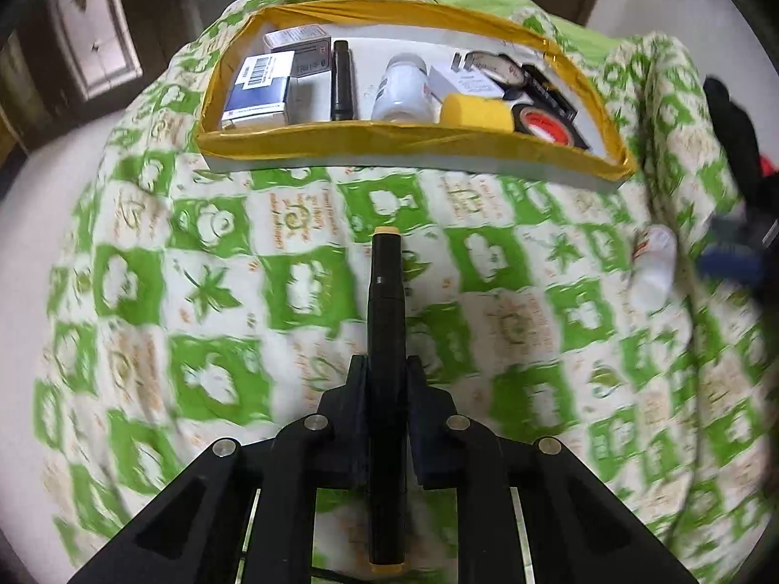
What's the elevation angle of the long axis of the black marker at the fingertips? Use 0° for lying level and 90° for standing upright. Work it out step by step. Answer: Ends: upper [386, 227]; lower [387, 565]
Axis, lower to upper (right, down, forward): (-0.01, -0.92, 0.39)
Up: (0.15, -0.34, -0.93)
Result: 3 degrees
